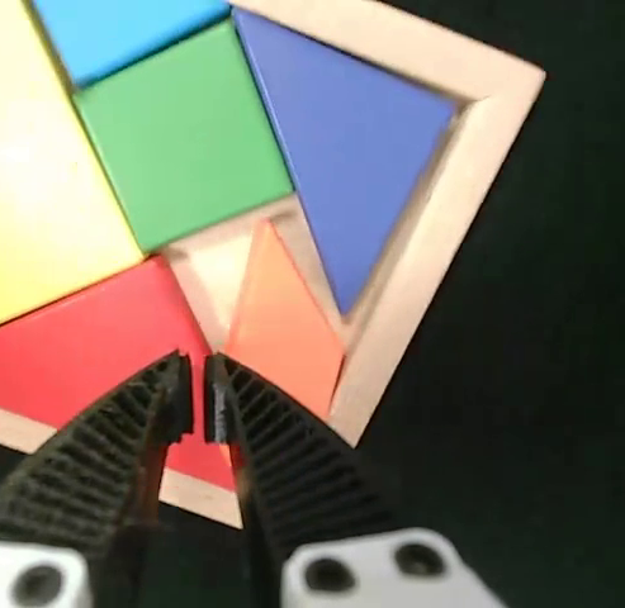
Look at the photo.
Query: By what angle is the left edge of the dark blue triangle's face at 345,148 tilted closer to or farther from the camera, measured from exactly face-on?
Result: 6° closer
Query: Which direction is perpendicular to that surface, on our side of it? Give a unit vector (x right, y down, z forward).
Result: (0.06, 0.32, -0.95)
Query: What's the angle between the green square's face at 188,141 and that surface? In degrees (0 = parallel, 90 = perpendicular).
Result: 1°
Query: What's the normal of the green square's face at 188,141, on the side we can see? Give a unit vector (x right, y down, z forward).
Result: (0.07, 0.31, -0.95)
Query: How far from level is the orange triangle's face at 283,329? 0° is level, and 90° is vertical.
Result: 2°
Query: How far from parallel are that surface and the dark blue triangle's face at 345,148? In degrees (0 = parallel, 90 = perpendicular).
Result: 1°
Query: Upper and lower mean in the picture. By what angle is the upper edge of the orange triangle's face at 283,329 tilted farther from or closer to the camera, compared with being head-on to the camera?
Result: 20° closer
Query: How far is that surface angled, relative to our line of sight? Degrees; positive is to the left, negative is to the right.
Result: -1
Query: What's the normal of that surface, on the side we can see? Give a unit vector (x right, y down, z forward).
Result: (0.06, 0.31, -0.95)
